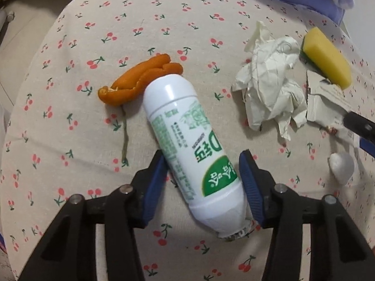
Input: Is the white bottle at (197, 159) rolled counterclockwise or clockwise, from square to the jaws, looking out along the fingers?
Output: CCW
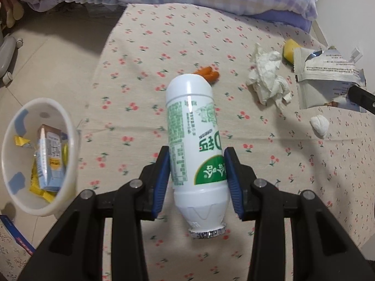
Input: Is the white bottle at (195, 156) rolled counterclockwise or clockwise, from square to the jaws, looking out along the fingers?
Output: CCW
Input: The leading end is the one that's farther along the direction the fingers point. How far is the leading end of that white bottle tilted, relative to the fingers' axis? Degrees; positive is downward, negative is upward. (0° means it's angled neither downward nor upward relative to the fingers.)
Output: -53
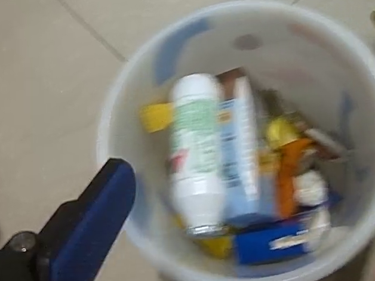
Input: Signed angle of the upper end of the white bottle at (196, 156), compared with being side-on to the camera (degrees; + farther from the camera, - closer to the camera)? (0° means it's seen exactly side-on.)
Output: 20
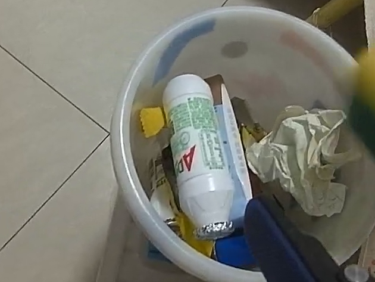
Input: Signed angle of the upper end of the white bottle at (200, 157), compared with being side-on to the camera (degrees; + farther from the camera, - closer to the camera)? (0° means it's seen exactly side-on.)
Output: 22
